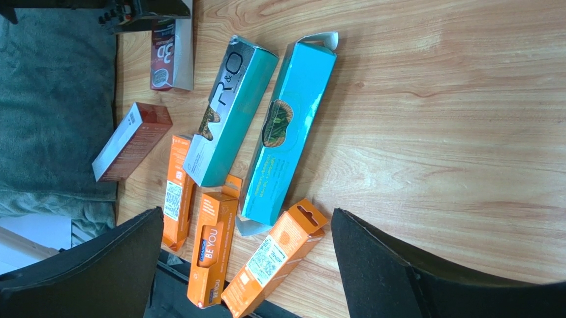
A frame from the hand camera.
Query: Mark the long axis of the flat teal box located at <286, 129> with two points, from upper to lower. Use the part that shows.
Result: <320, 27> and <255, 222>
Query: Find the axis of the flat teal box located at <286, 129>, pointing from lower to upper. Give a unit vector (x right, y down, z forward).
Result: (0.31, -0.92, -0.22)
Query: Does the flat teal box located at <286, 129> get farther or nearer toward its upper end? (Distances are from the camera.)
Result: nearer
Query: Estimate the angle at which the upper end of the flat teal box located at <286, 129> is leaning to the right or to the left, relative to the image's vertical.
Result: 19 degrees to the right
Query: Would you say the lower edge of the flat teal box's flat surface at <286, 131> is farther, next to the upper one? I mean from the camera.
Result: yes
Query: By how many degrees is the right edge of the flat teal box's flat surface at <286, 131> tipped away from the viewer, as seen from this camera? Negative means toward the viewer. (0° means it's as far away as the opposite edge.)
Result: 0
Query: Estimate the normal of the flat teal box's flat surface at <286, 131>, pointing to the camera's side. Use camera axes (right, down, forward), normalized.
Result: (-0.01, 0.23, -0.97)
